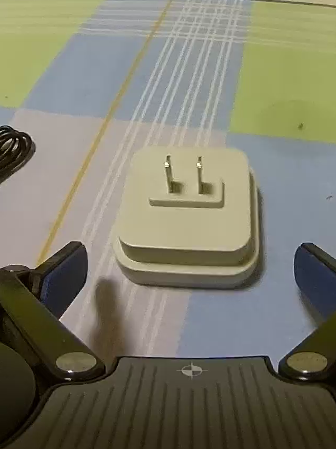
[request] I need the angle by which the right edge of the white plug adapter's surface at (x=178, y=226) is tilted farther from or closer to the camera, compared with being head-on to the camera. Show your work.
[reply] Normal (right, down, forward): [-0.08, -0.47, -0.88]
Result: 4° closer to the camera
